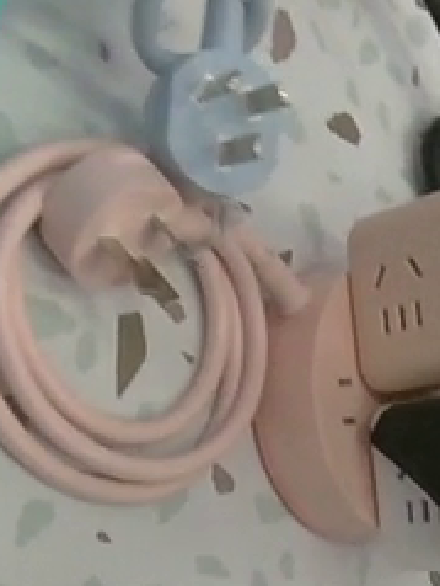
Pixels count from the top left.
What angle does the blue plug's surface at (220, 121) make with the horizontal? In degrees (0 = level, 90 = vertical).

17°

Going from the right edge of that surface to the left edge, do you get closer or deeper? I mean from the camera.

closer

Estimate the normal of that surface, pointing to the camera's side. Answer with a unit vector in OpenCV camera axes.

(0.60, 0.08, -0.79)

